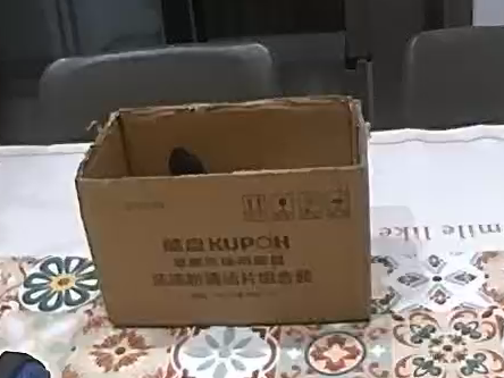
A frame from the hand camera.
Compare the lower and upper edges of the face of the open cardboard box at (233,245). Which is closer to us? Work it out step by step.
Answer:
Normal (right, down, forward): (-0.10, 0.48, -0.87)
Result: Upper
